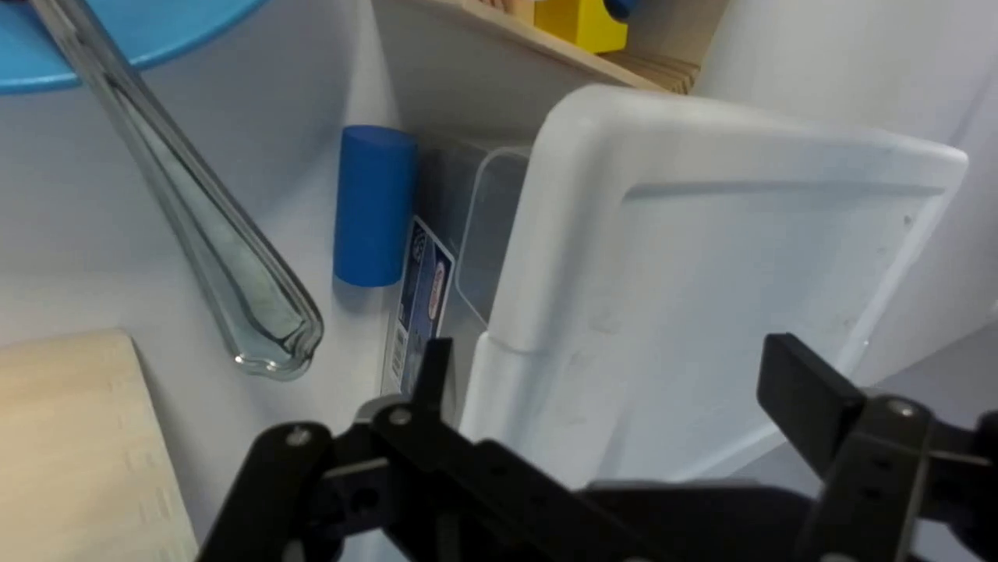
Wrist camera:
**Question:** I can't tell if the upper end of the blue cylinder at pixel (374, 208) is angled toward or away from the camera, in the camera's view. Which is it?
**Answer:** toward the camera

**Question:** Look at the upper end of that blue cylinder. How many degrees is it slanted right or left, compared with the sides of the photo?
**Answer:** right by 5°

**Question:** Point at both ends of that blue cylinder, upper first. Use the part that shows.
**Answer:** (381, 127) and (367, 287)

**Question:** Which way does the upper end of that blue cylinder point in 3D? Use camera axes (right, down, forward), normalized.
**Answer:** (0.17, -0.90, -0.39)

